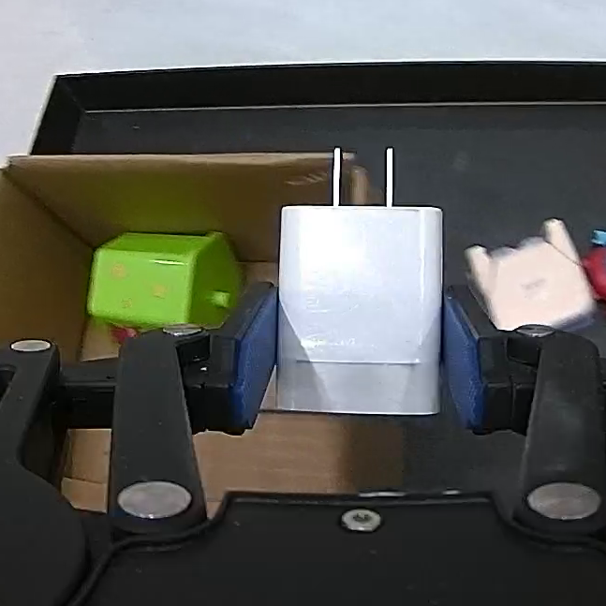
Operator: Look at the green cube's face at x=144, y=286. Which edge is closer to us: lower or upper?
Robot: the lower edge
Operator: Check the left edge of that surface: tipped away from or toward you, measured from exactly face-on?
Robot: away from me
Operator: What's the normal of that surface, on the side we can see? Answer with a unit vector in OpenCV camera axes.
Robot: [-0.28, -0.17, -0.95]
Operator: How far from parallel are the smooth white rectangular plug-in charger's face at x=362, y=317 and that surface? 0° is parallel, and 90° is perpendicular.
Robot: 10 degrees
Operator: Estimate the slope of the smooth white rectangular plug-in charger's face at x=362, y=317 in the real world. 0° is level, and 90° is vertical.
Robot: 13 degrees
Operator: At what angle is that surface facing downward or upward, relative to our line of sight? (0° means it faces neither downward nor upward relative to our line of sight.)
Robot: 2 degrees upward
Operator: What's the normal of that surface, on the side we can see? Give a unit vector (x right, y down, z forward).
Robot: [-0.16, -0.05, -0.99]
